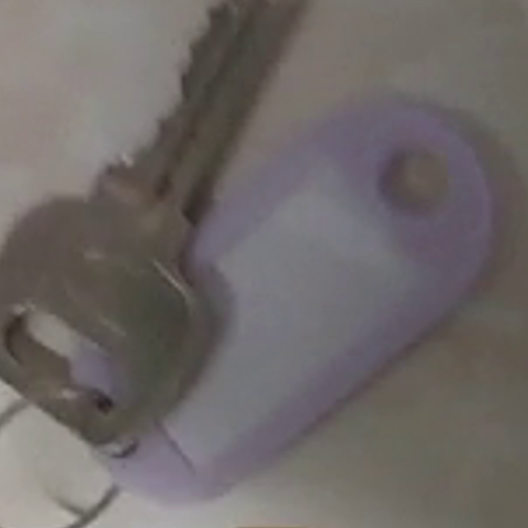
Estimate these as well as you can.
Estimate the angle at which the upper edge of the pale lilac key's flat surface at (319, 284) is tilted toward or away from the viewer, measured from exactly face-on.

Toward the viewer by 4 degrees

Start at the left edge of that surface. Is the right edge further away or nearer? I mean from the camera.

Nearer

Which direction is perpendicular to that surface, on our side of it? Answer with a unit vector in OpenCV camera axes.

(-0.24, 0.06, -0.97)

